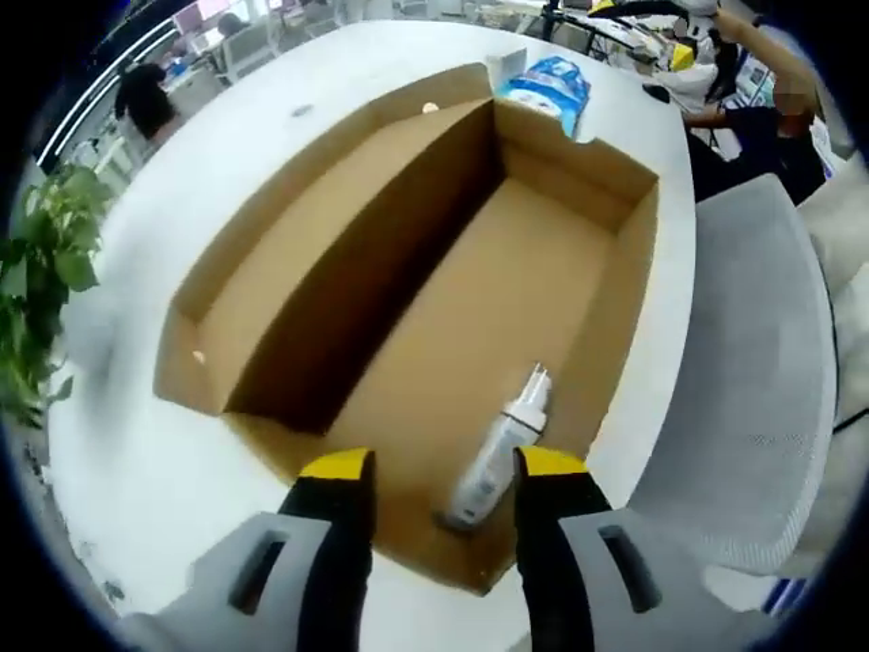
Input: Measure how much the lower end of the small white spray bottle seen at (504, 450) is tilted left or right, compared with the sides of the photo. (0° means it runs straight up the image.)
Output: left by 30 degrees
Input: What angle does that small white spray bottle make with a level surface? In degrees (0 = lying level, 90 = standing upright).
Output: 3 degrees
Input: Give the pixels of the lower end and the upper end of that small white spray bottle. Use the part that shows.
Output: (454, 527) and (547, 367)
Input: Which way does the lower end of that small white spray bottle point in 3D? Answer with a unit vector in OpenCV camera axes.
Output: [-0.54, 0.79, -0.29]
